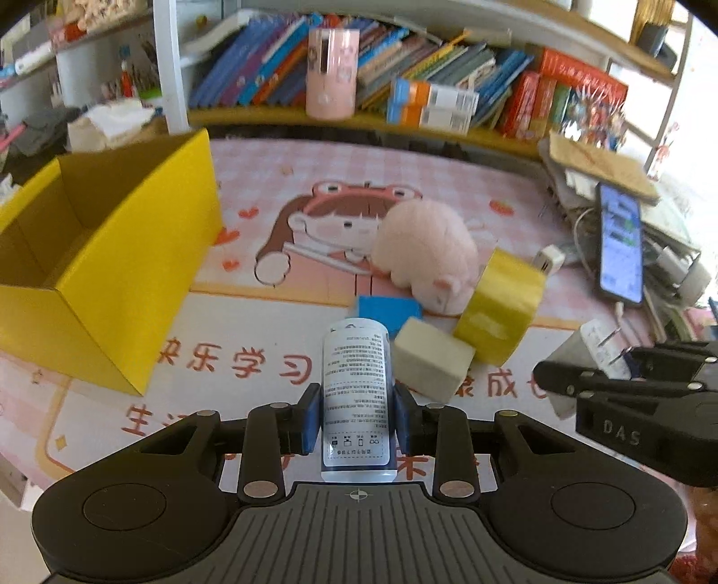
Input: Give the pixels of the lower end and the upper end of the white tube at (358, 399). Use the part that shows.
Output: (365, 481) and (352, 317)
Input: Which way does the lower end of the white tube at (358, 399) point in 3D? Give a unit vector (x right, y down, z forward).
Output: x=0.08, y=0.84, z=-0.54
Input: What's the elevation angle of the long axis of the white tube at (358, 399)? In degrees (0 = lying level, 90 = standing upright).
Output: 10°.
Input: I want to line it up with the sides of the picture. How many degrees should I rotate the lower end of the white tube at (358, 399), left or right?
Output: Turn it left by 5°.
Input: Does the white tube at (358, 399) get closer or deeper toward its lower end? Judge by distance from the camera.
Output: Closer.
